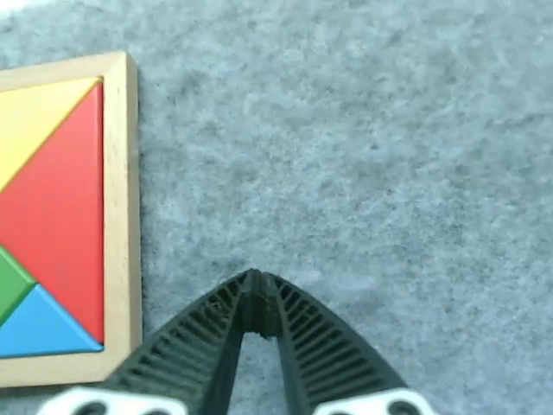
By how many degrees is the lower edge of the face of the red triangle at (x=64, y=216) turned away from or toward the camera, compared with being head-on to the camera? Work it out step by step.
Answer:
Normal (right, down, forward): x=-0.14, y=-0.16, z=-0.98
Result: 10 degrees toward
